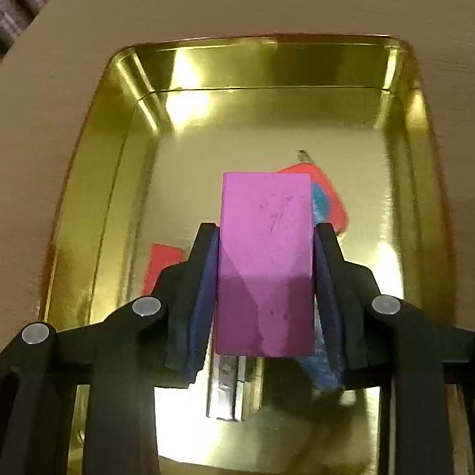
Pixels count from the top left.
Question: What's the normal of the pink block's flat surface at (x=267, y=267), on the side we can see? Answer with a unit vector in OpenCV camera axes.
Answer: (-0.03, -0.20, -0.98)

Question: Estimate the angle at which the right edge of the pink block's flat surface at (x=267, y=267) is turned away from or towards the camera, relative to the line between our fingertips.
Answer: Away from the camera by 1 degree.

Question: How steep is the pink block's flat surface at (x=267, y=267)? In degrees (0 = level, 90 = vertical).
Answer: 10 degrees.

